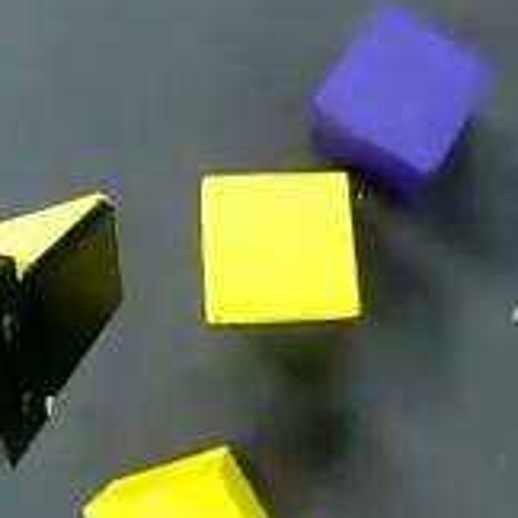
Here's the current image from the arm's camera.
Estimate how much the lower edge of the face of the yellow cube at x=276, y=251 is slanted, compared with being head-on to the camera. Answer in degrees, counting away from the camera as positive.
-5
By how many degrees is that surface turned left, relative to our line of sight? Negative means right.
2
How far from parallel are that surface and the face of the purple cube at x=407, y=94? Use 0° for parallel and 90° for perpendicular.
2 deg
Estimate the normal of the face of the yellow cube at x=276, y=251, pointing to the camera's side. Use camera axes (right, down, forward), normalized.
[-0.06, -0.07, -1.00]
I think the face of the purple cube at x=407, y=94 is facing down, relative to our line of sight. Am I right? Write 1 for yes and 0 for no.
0
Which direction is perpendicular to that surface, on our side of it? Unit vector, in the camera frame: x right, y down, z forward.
[-0.04, -0.09, -1.00]
